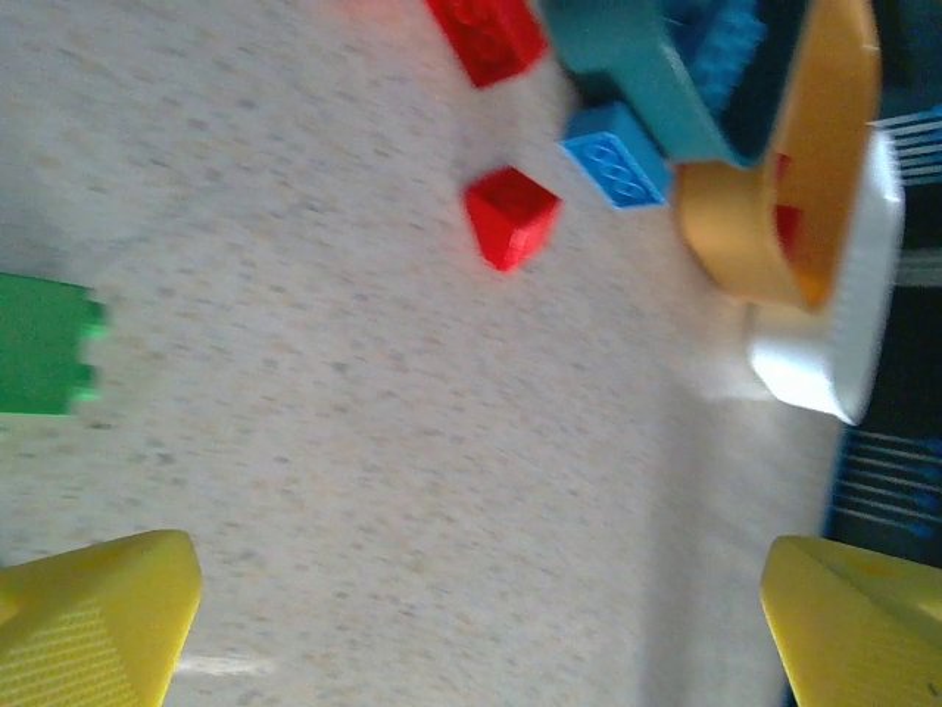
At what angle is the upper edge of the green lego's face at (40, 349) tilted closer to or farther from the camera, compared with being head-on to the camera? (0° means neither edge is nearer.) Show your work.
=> Normal (right, down, forward): x=0.70, y=0.08, z=-0.71
Result: 4° closer
